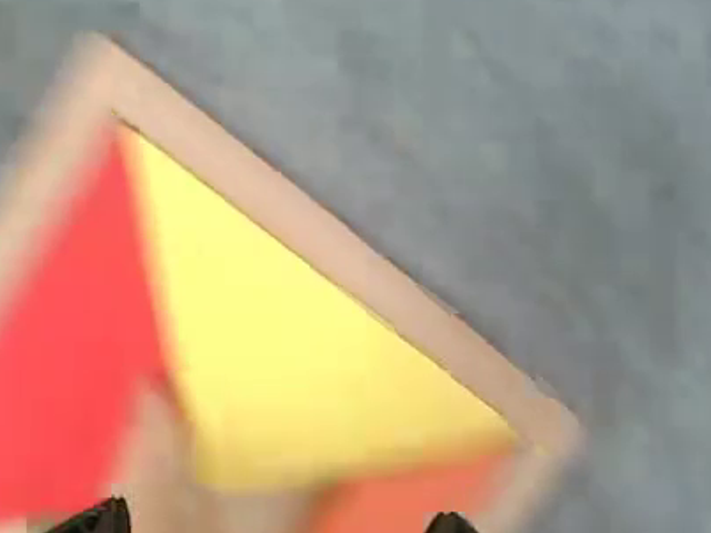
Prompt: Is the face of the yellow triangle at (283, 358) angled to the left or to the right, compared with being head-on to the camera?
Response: Right.

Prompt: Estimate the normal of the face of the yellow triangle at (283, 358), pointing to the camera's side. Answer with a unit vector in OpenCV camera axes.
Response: x=0.35, y=0.00, z=-0.94

